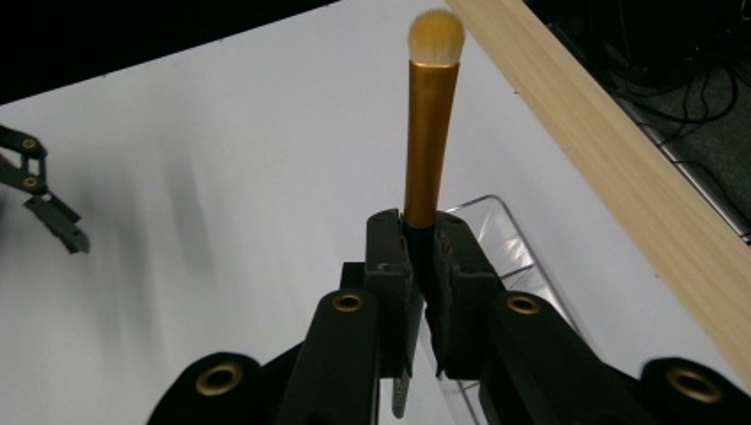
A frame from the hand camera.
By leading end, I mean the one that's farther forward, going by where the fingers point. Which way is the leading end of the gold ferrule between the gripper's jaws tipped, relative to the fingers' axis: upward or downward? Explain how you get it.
Ends: lower 418,227; upper 435,63
Axis, upper to lower (right, down, forward): (-0.01, 0.76, 0.65)
Fingers: (-0.01, -0.31, 0.95)
Result: Downward.

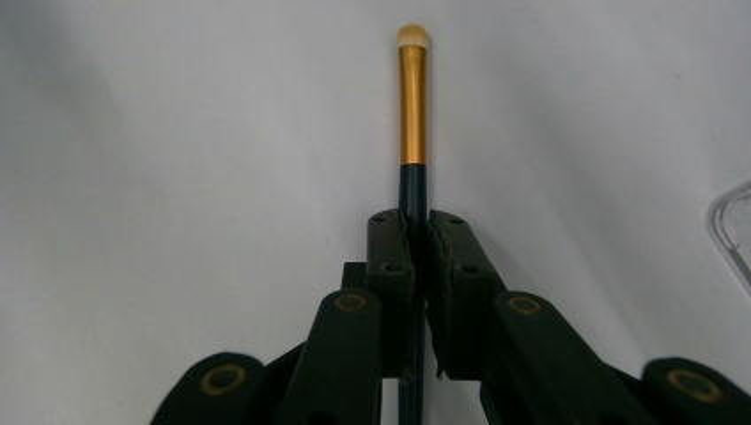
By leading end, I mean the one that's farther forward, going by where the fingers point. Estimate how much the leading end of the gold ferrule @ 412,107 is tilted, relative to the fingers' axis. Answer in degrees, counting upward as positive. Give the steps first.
Ends: upper 412,46; lower 412,164
Axis, lower to upper (right, down, forward): (0.00, -1.00, 0.09)
Fingers: (-0.01, -0.31, 0.95)
Result: 67

